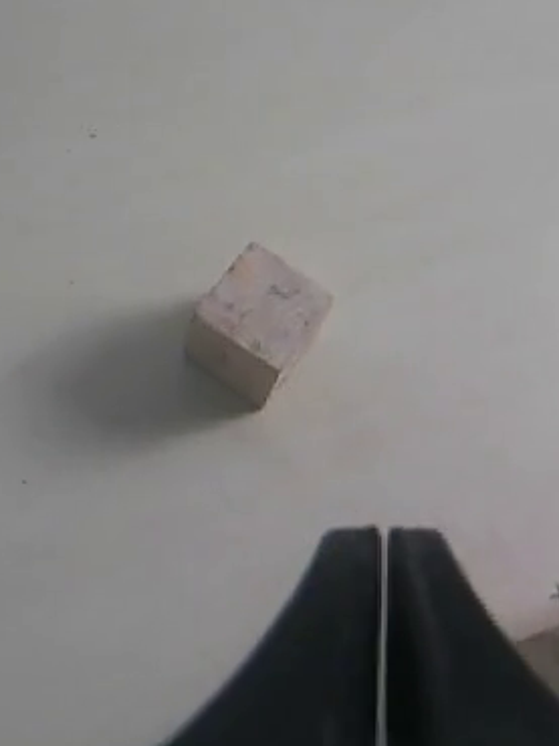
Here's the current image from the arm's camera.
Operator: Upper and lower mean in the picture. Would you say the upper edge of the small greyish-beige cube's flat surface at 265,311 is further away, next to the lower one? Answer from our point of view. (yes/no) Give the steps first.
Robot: Normal (right, down, forward): (0.20, -0.41, -0.89)
Result: Yes.
